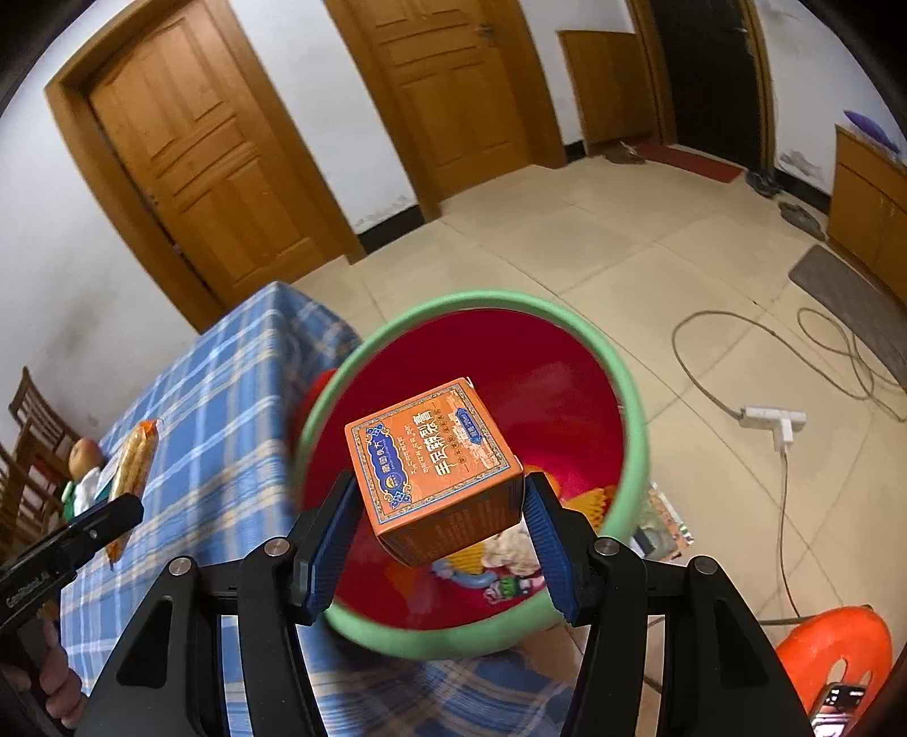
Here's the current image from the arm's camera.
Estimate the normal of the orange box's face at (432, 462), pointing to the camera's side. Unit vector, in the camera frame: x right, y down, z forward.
(-0.17, -0.67, -0.72)

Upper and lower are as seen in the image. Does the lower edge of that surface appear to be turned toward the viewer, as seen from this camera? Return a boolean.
true

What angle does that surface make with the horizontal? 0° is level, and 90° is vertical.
8 deg

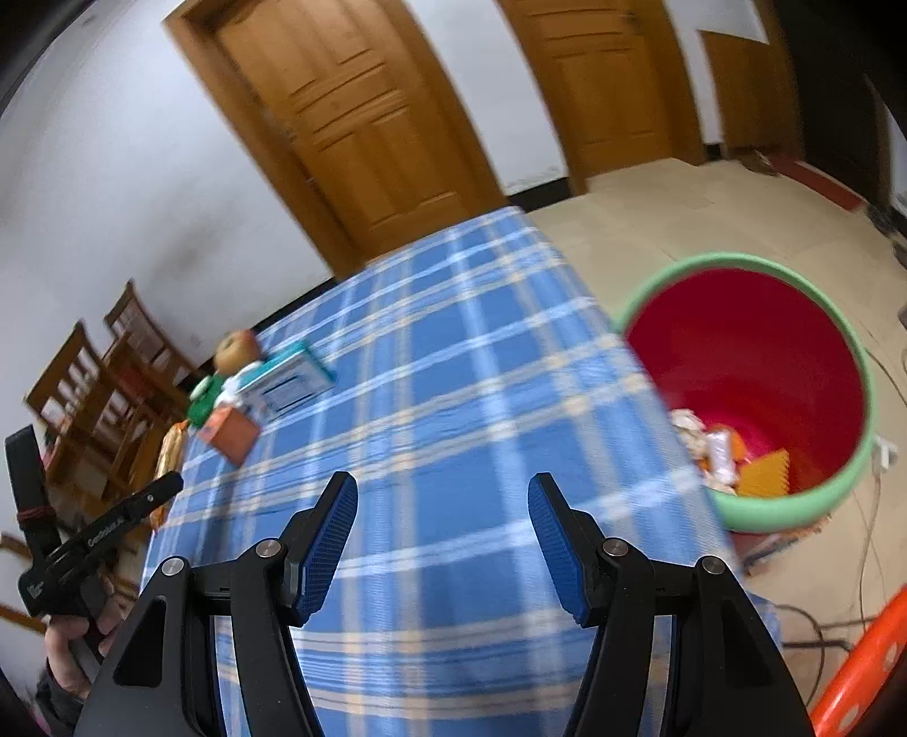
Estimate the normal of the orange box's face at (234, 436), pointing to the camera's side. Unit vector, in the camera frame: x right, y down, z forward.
(0.80, 0.06, -0.60)

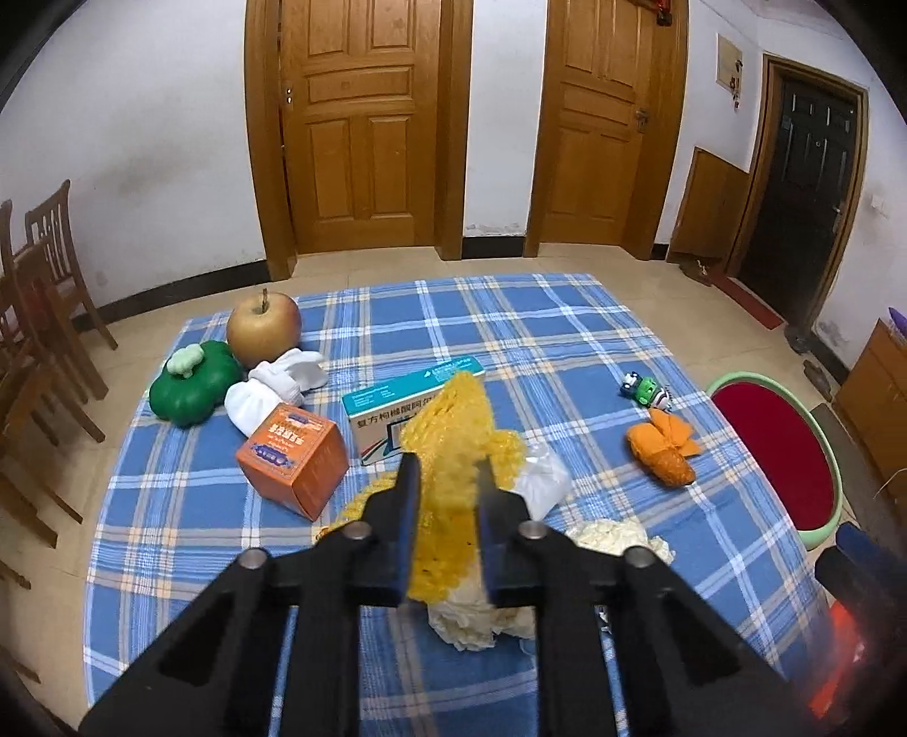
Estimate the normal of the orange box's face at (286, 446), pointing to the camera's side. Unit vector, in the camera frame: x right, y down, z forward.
(0.05, -0.73, -0.68)

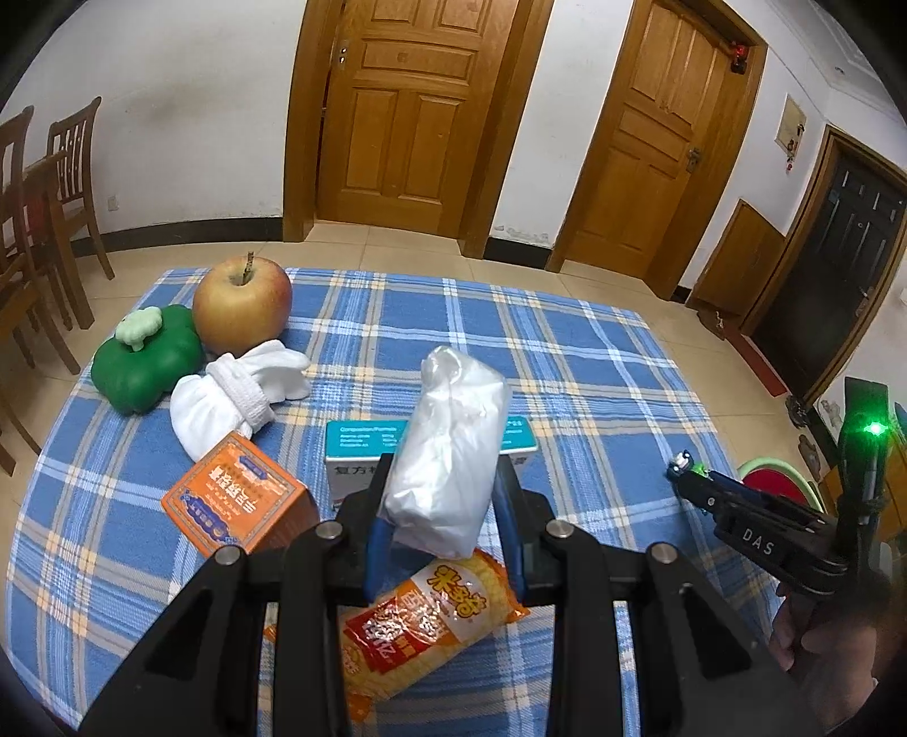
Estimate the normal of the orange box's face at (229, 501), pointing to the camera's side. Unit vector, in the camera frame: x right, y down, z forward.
(0.21, -0.70, -0.68)

